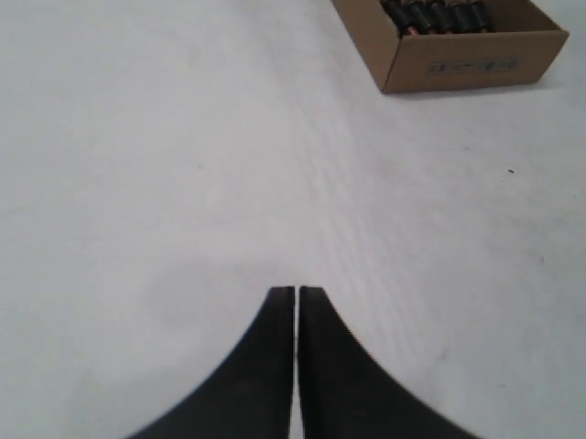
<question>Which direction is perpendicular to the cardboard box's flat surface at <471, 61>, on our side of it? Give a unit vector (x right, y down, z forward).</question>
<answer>x=0.22, y=0.84, z=-0.50</answer>
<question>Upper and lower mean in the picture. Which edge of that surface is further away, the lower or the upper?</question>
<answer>the lower edge</answer>
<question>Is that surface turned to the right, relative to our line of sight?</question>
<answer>yep</answer>
